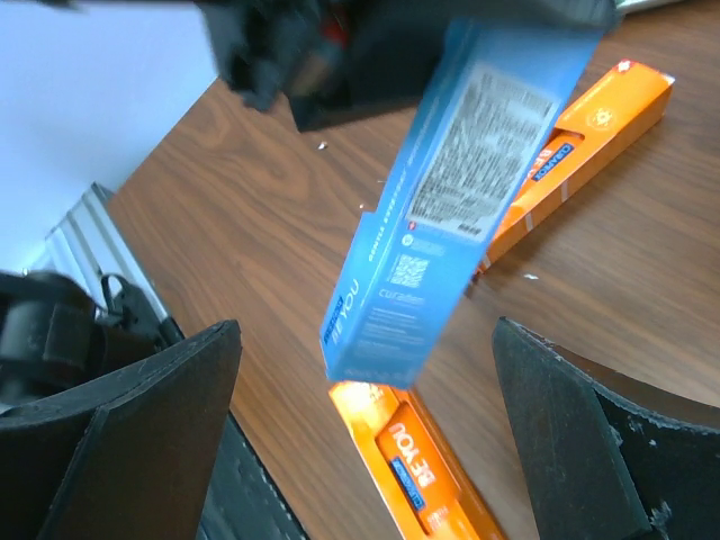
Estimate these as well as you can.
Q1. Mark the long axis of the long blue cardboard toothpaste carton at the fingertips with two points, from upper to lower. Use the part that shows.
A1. (535, 2) and (352, 391)

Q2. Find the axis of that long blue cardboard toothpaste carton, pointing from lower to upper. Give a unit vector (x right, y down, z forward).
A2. x=0.36, y=-0.86, z=-0.37

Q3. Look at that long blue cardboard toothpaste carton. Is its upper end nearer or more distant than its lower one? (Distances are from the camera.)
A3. Nearer

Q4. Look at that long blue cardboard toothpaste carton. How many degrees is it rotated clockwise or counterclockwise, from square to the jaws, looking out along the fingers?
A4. 24 degrees CW

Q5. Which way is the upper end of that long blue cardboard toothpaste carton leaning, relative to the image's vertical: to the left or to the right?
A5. Right

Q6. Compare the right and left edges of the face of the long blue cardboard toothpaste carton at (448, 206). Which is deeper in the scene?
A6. Right

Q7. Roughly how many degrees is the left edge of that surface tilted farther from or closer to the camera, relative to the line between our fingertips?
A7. 10 degrees closer

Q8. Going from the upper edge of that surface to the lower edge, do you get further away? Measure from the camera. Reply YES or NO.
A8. YES

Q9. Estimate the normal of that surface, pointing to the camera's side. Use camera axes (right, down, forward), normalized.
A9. x=0.16, y=0.44, z=-0.88

